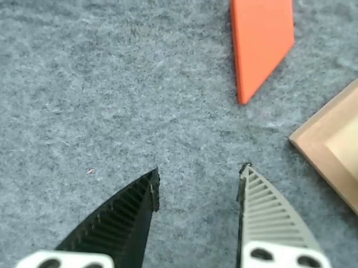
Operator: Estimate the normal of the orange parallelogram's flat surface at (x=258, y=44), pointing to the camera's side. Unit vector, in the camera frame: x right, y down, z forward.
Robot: (0.00, 0.19, -0.98)
